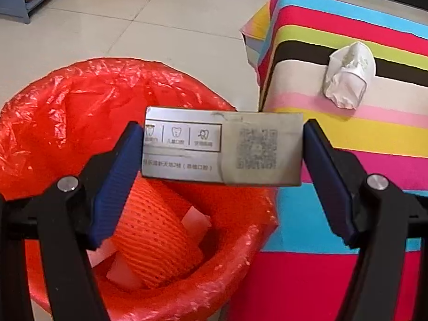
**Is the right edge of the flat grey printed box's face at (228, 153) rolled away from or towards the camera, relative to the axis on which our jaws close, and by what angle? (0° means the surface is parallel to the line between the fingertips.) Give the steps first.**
Normal (right, down, forward): (-0.10, 0.00, -1.00)
Line between the fingertips: (1.00, 0.01, -0.02)
Result: towards the camera by 5°

